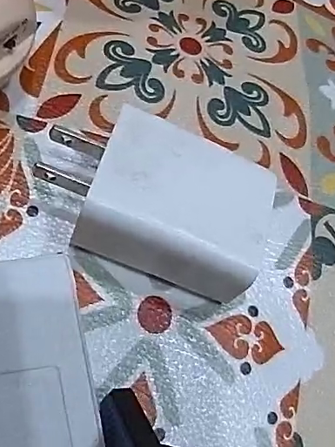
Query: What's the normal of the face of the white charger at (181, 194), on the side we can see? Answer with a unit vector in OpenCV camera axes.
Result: x=0.32, y=-0.38, z=-0.87
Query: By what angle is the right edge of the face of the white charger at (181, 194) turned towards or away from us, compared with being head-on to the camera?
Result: 22 degrees away from us
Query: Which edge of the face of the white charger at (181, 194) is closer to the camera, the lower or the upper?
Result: the lower edge
